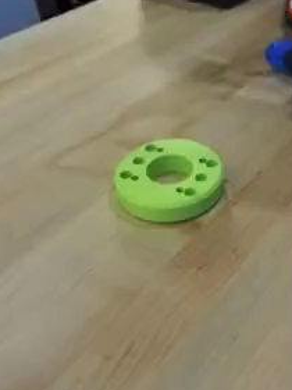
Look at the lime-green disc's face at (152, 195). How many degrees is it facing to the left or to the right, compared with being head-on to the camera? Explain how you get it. Normal (right, down, forward): (-0.13, -0.73, -0.67)
Result: 11° left
